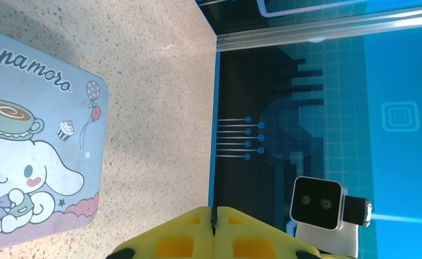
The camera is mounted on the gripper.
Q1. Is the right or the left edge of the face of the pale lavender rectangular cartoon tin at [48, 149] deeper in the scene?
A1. The right edge

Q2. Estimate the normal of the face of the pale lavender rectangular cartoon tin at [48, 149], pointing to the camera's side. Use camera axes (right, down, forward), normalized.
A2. (0.94, 0.00, -0.34)

